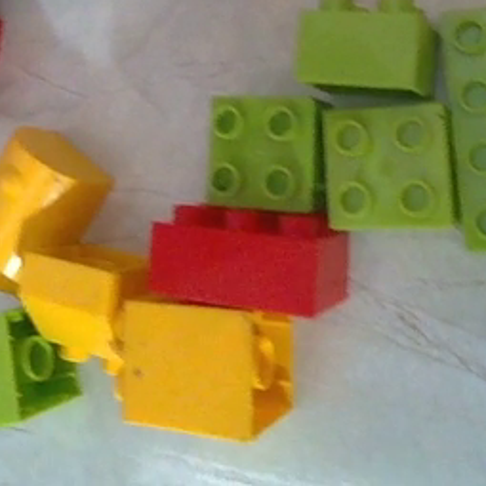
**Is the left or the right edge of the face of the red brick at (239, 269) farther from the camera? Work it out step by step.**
Normal (right, down, forward): x=-0.39, y=0.05, z=-0.92
Result: The left edge.

